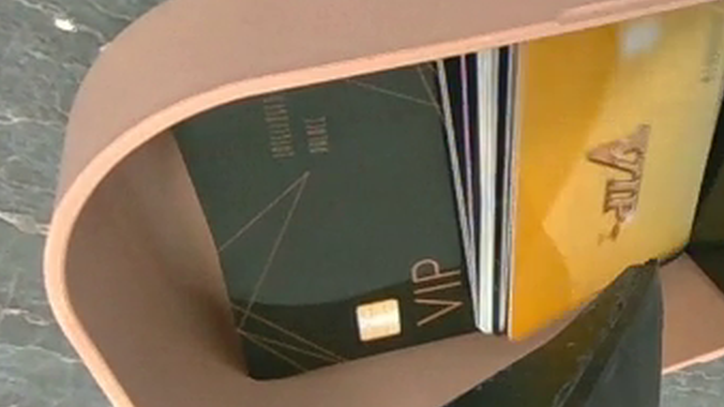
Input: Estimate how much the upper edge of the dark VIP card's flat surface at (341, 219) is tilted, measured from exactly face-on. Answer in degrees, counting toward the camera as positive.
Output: 39
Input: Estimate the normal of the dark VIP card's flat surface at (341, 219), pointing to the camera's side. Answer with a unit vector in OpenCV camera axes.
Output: (0.16, 0.61, -0.77)
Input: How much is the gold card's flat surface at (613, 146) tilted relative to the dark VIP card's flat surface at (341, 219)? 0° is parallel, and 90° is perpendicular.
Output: 10°
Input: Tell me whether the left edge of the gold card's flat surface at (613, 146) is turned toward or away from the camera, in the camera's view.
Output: Toward
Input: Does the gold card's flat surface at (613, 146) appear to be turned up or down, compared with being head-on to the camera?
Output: Down
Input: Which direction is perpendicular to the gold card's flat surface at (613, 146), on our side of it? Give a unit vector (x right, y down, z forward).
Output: (0.32, 0.61, -0.73)
